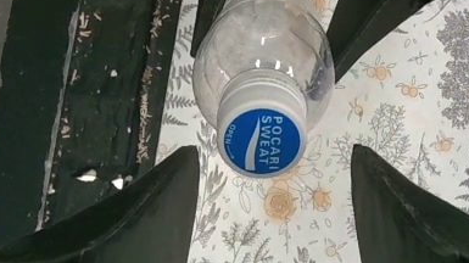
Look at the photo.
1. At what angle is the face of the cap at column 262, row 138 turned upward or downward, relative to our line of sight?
Down by 27°.
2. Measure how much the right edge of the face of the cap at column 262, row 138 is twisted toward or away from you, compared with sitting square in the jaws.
Away by 4°.
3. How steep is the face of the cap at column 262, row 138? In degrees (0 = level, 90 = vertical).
29°.
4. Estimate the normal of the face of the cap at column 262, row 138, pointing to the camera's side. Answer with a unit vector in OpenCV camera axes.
[-0.03, 0.45, -0.89]
